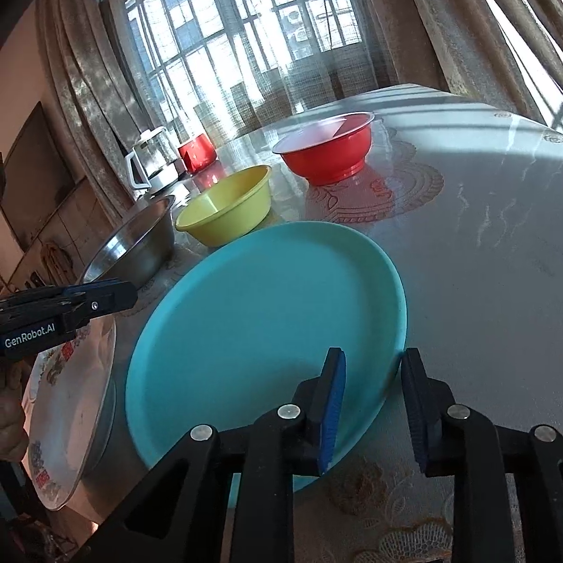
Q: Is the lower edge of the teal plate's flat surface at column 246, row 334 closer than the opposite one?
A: yep
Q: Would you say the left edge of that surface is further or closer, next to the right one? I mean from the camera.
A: further
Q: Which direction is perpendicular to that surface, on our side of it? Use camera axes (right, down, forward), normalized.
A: x=-0.43, y=-0.68, z=-0.59
